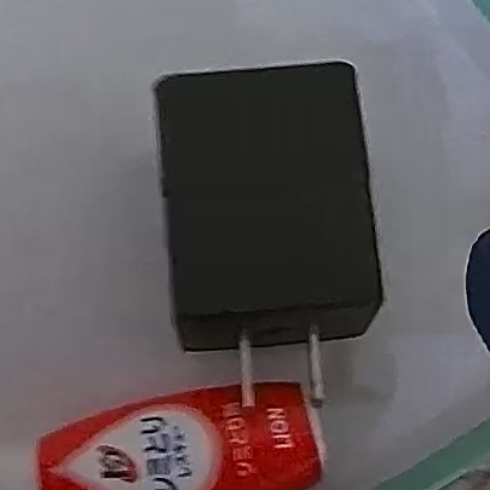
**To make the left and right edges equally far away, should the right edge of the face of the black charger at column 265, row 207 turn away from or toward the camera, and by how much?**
Turn it 3° toward the camera.

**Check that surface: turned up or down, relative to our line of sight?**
Up.

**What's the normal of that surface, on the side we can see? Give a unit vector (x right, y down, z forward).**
x=0.03, y=-0.30, z=-0.95

